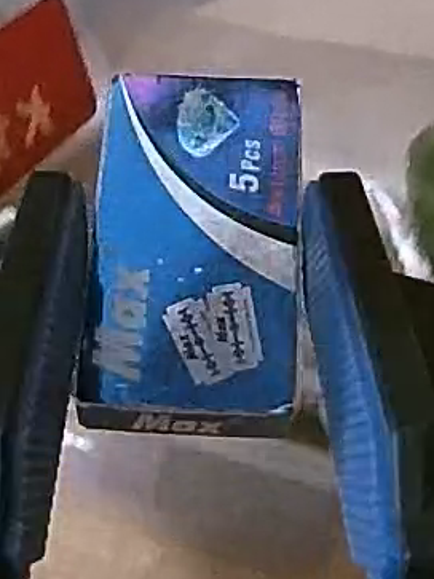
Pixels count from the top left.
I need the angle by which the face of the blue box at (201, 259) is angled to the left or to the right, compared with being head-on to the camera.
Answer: 0°
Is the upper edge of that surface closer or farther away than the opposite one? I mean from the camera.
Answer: farther away
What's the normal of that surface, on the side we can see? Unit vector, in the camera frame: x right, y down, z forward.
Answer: [0.02, -0.38, -0.93]
